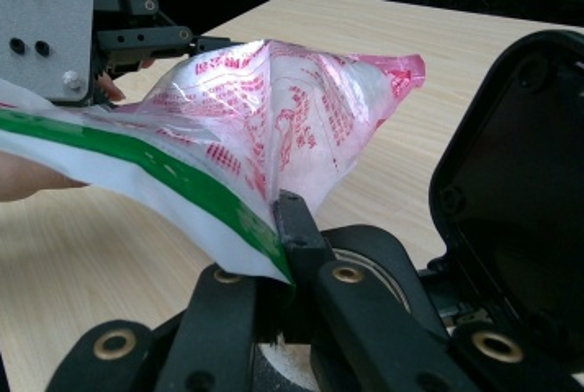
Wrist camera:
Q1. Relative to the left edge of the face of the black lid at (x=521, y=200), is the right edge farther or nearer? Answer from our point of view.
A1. Nearer.

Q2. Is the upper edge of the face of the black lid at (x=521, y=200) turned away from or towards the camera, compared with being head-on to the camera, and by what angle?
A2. 6° towards.

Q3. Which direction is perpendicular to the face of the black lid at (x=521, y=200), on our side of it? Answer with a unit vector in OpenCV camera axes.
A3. x=-0.98, y=0.07, z=-0.20

